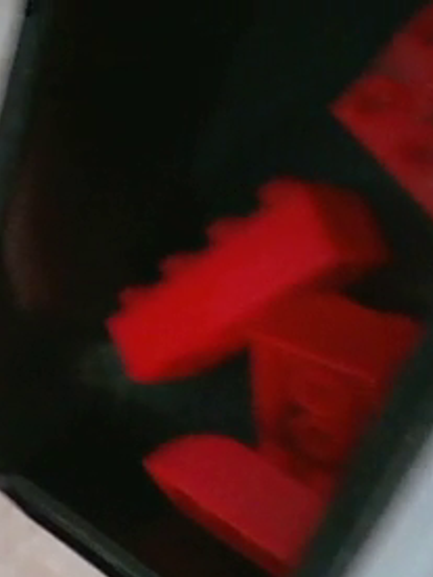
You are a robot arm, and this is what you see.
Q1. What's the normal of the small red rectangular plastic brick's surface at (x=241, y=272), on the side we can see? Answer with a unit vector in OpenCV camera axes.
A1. (-0.53, 0.14, -0.84)

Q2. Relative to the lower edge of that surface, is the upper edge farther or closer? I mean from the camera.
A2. closer

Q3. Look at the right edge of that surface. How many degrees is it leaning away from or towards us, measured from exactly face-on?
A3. towards us by 31 degrees

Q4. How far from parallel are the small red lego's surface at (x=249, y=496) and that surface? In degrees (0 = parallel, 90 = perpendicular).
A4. 33 degrees

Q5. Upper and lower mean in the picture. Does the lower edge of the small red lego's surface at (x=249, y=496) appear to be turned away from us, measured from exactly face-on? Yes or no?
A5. no

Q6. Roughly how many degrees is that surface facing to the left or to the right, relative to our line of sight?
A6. to the left by 17 degrees

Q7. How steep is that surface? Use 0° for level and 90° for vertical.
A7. 25 degrees

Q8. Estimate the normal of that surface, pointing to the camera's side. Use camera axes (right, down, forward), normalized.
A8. (-0.34, -0.39, -0.85)

